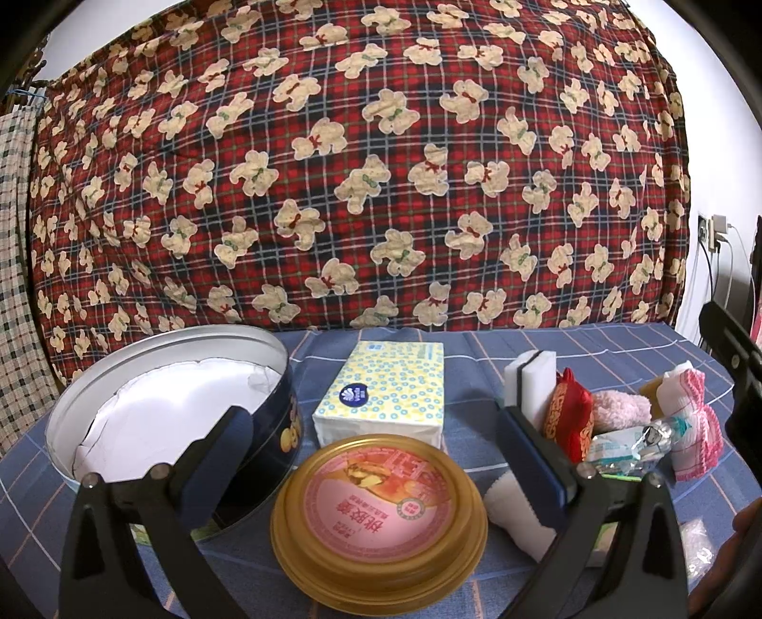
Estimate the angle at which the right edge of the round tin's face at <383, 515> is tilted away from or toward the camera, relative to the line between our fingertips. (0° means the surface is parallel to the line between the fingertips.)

toward by 3°

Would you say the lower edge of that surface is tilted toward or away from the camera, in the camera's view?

toward

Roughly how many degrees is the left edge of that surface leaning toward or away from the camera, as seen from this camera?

away by 1°

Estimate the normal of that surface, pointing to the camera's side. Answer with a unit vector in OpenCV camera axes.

[-0.02, -0.94, -0.34]

